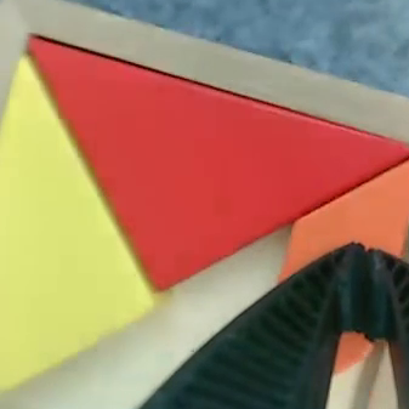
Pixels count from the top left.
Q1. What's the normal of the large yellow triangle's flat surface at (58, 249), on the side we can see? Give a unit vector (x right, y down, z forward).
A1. x=-0.42, y=0.10, z=-0.90

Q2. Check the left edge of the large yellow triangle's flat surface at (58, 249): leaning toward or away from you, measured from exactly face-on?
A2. Away from me

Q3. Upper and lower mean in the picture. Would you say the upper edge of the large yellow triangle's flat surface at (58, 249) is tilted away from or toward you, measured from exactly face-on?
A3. Toward me

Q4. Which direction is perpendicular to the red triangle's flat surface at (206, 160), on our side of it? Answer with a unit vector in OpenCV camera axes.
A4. x=-0.42, y=0.09, z=-0.91

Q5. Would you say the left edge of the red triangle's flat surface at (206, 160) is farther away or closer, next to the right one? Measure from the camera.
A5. Farther away

